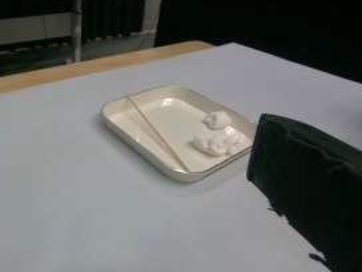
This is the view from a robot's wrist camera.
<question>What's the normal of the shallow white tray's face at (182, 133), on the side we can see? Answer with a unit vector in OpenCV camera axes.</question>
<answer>(0.20, -0.81, -0.56)</answer>
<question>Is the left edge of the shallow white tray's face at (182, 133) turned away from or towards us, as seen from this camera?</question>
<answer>Towards</answer>
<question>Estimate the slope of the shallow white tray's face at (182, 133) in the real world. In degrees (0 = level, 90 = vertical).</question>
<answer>1 degree</answer>
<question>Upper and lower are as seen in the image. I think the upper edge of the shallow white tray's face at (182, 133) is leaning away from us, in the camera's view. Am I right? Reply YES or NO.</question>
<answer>YES</answer>
